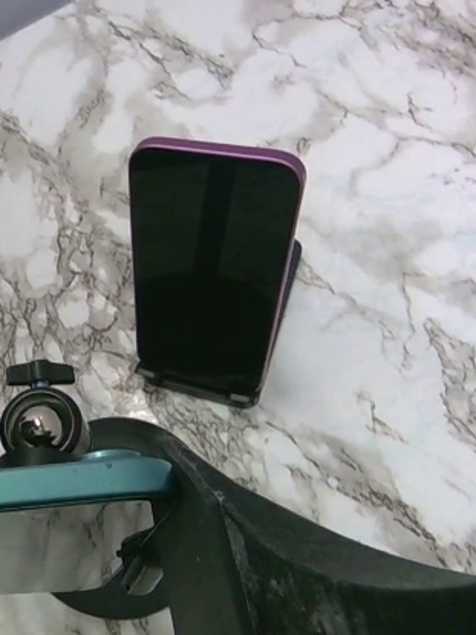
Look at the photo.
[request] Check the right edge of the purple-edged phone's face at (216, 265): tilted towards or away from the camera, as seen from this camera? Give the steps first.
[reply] Normal (right, down, forward): x=-0.23, y=0.70, z=-0.68
Result: towards
